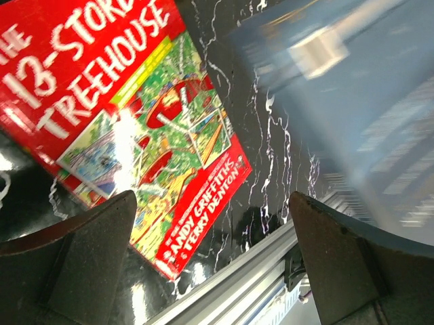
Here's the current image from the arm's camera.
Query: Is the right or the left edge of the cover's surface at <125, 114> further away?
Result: right
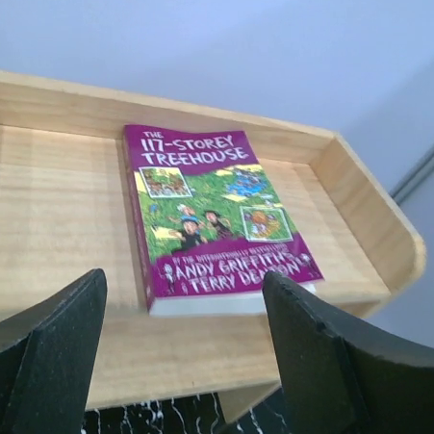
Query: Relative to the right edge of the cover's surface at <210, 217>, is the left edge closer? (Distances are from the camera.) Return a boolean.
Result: true
